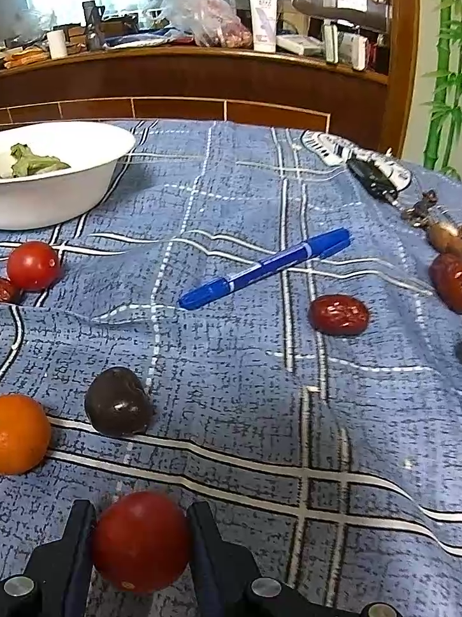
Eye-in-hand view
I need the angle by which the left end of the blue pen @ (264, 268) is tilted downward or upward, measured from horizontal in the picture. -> down by 23 degrees
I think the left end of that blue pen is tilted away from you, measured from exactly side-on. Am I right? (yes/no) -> no
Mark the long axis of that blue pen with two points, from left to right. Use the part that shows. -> (180, 306) and (349, 234)
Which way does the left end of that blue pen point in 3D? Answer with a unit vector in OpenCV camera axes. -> x=-0.77, y=0.38, z=-0.51
